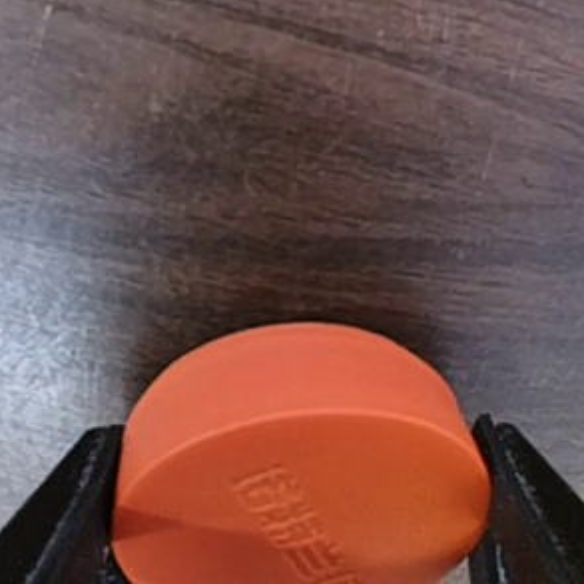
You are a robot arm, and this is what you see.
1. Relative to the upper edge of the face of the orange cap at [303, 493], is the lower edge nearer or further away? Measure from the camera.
further away
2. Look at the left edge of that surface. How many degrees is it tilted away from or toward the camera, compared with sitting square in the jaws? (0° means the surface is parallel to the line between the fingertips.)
toward by 5 degrees
